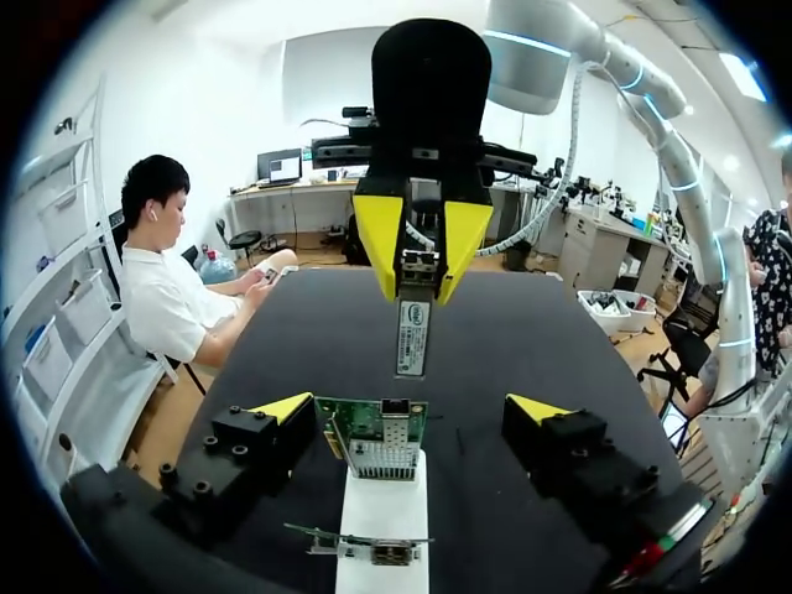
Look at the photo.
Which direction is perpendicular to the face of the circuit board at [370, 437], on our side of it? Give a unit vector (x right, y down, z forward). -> [-0.08, 0.47, -0.88]
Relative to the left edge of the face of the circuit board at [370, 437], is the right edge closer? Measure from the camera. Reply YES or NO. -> YES
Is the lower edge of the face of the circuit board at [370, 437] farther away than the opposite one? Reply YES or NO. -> YES
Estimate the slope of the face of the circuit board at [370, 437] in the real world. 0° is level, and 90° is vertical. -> 85 degrees
